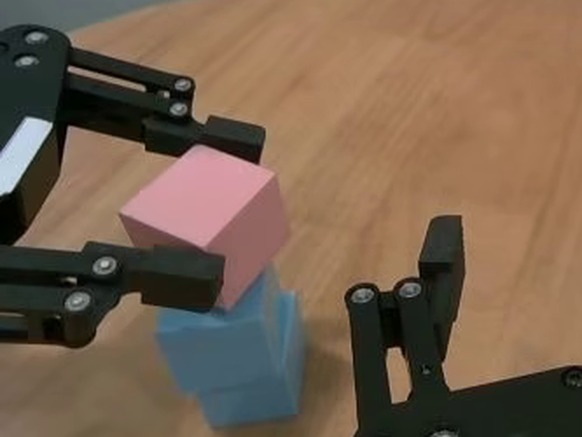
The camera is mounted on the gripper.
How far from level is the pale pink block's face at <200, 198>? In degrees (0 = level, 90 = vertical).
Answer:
7 degrees
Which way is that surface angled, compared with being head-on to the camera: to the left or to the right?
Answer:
left
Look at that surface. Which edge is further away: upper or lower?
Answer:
upper
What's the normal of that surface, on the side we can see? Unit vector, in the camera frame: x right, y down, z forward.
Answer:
(-0.16, -0.62, -0.77)
